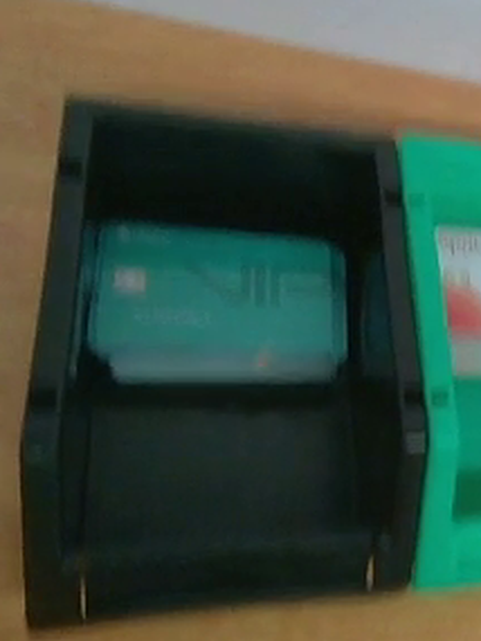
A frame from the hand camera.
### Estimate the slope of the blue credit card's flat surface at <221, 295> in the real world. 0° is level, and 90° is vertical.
4 degrees

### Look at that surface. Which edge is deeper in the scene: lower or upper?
Upper

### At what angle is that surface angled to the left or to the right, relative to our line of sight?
Right by 3 degrees

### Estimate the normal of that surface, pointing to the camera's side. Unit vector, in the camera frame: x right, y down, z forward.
x=0.06, y=-0.45, z=-0.89

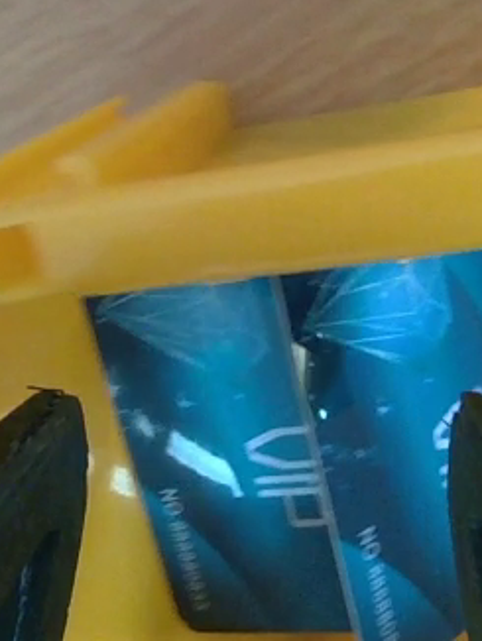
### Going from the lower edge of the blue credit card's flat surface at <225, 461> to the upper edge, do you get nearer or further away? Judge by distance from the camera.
Nearer

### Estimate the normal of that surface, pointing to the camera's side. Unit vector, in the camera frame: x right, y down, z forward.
x=-0.36, y=0.45, z=-0.82

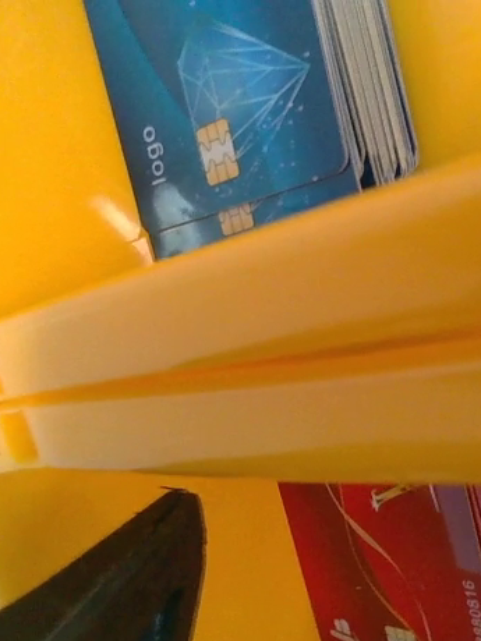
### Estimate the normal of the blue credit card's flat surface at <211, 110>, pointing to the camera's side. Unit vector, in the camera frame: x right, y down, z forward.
x=-0.64, y=0.22, z=-0.74

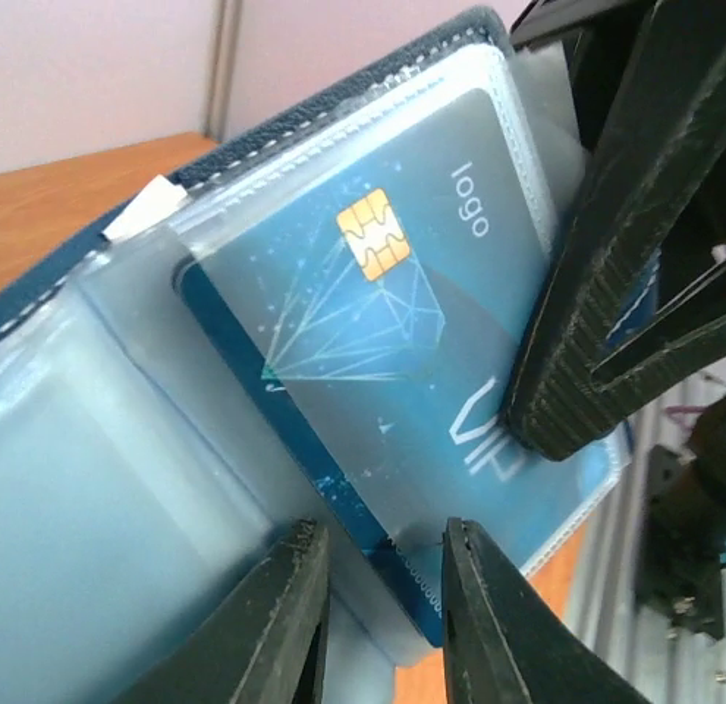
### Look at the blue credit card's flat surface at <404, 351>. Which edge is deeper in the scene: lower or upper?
Lower

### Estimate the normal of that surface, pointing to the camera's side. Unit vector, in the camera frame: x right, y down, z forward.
x=0.46, y=0.21, z=-0.86

